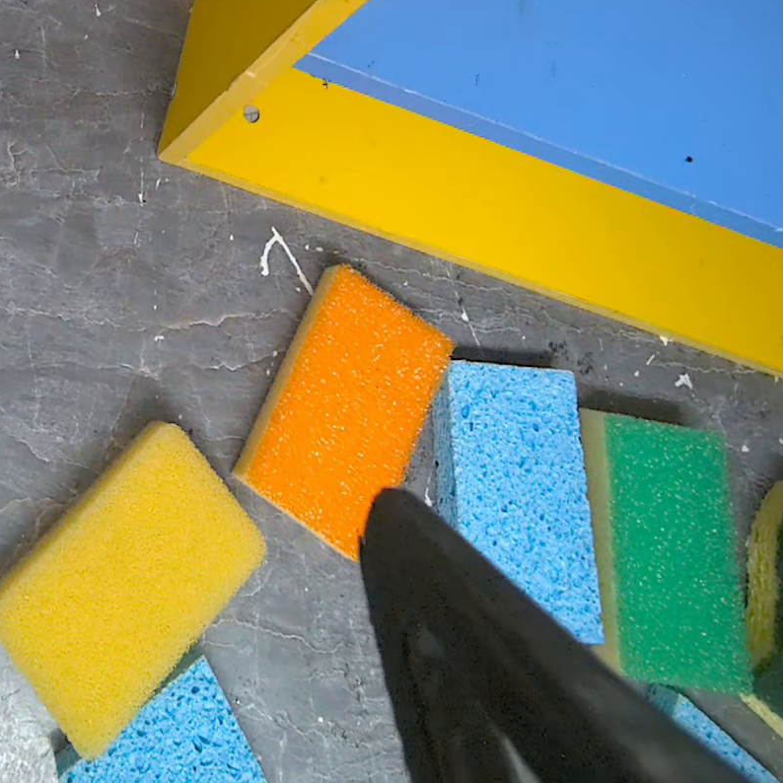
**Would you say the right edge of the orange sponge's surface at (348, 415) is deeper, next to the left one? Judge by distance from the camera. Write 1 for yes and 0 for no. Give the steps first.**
Normal (right, down, forward): (0.55, 0.02, -0.83)
Result: 1

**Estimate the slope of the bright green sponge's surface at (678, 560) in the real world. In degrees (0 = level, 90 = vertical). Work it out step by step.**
Normal (right, down, forward): (0.54, 0.01, -0.84)
Up: (0.56, 0.01, -0.83)
Result: 1 degree

